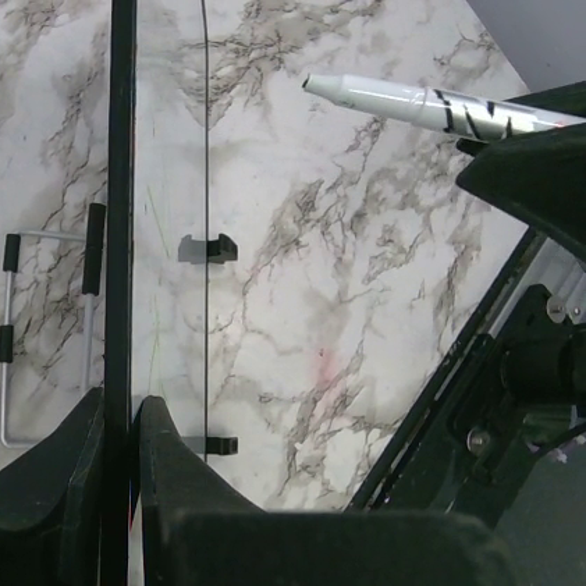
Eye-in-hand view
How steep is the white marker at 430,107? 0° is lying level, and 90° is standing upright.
27 degrees
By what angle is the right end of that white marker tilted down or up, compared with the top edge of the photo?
down by 10 degrees
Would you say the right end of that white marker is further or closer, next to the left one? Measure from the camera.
further
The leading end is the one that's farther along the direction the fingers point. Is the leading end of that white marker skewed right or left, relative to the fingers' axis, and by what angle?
left by 72 degrees
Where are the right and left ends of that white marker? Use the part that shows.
578,134 and 304,84
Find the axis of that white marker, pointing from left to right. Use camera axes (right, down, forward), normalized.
[0.97, 0.25, 0.07]
